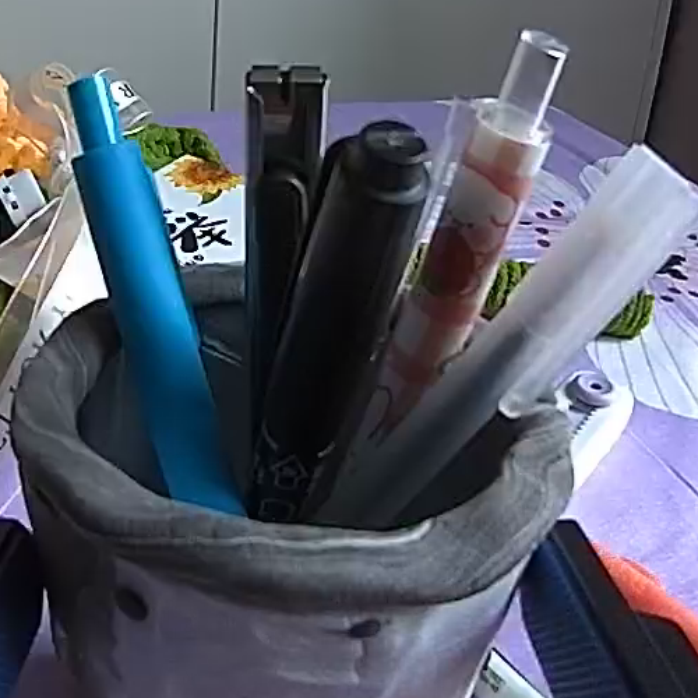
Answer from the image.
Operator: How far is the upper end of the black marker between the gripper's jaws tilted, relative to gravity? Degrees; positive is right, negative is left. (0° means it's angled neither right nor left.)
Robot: 7
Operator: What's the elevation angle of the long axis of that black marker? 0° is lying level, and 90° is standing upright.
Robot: 81 degrees
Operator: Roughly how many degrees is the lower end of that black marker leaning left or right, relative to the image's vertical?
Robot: left by 16 degrees
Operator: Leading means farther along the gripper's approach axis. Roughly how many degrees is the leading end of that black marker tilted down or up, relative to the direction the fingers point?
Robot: down by 68 degrees
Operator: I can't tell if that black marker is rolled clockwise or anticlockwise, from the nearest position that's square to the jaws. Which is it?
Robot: clockwise
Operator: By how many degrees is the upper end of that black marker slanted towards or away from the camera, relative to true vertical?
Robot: towards by 4 degrees
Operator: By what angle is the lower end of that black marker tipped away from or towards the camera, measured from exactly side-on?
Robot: away by 38 degrees
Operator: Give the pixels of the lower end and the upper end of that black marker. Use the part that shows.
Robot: column 277, row 524 and column 392, row 120
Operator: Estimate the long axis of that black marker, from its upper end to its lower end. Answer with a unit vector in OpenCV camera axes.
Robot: [-0.23, 0.76, 0.60]
